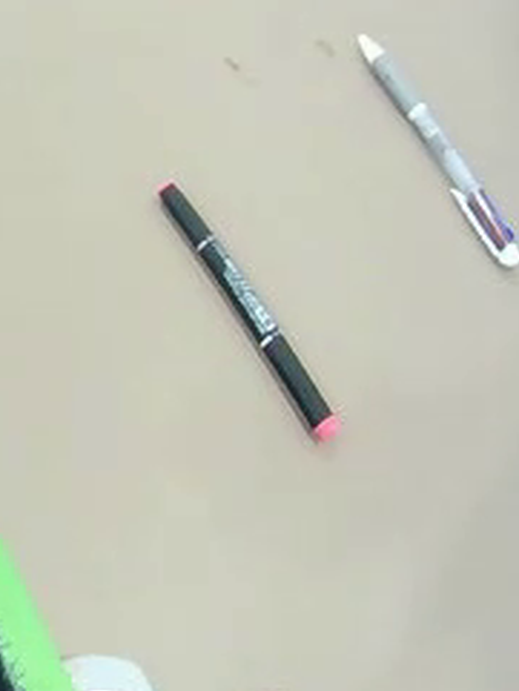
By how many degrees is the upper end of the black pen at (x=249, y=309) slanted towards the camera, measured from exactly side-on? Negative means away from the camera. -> -14
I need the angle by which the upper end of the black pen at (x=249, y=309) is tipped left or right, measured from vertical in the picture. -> left by 34 deg
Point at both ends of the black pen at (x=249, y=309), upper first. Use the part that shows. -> (x=163, y=186) and (x=329, y=435)
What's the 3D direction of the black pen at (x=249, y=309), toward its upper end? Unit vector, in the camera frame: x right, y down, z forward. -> (-0.56, -0.80, 0.21)
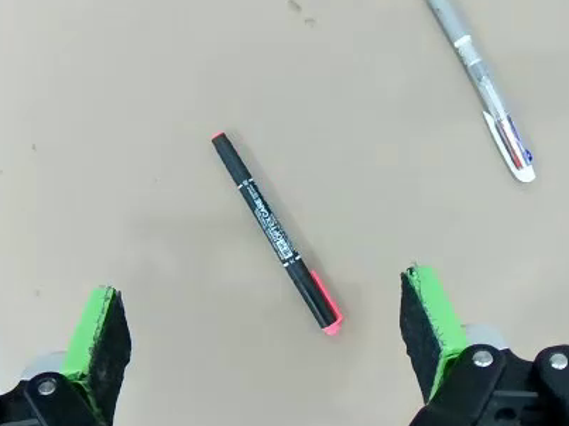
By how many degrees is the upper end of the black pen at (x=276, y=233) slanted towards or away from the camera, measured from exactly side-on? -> towards by 2 deg
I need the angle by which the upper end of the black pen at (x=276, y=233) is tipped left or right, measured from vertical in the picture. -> left by 32 deg
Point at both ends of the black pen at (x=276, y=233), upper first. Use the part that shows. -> (x=215, y=135) and (x=336, y=331)
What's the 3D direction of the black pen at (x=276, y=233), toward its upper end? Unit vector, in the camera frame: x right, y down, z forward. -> (-0.53, -0.85, -0.01)
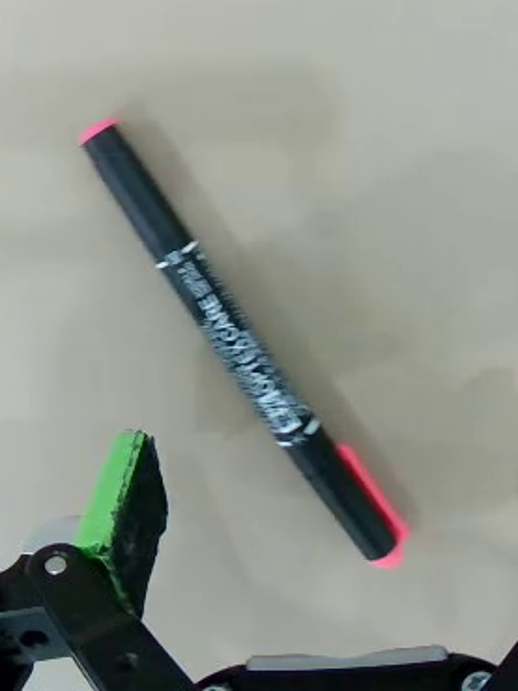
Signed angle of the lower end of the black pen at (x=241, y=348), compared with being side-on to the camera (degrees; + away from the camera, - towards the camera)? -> 18
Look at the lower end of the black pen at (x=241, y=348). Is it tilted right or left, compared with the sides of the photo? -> right
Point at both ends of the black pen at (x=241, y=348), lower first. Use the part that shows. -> (x=400, y=562) and (x=92, y=127)
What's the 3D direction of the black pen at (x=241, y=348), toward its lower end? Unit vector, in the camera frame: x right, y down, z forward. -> (0.55, 0.79, 0.27)
